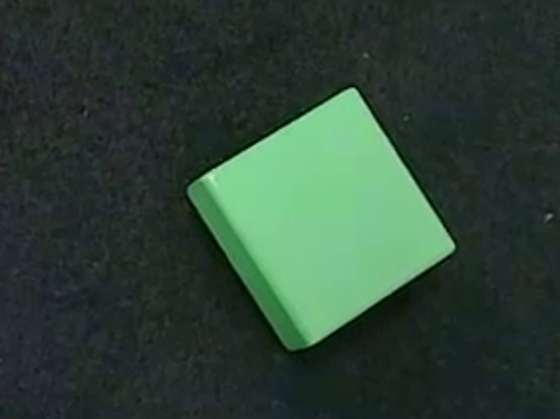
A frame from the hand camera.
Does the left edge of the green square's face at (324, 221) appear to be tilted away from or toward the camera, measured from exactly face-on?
toward
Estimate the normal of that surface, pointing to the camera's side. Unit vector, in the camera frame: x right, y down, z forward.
(0.48, -0.25, -0.84)
